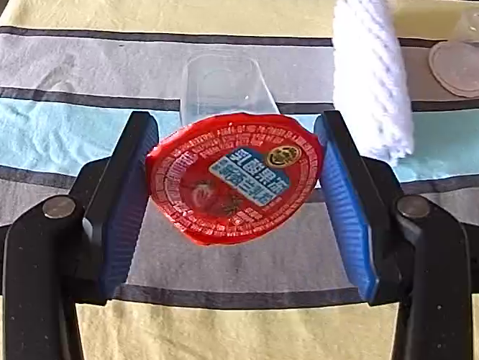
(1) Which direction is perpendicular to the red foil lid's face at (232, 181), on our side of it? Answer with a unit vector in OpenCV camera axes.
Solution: (0.14, 0.61, -0.78)
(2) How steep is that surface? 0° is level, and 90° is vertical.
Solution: 66 degrees
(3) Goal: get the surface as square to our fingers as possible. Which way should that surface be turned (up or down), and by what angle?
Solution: turn it up by 1 degree
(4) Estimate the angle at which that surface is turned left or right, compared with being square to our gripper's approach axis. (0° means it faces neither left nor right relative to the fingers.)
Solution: right by 7 degrees
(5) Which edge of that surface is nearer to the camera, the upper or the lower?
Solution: the upper edge
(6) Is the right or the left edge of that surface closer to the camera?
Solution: the left edge
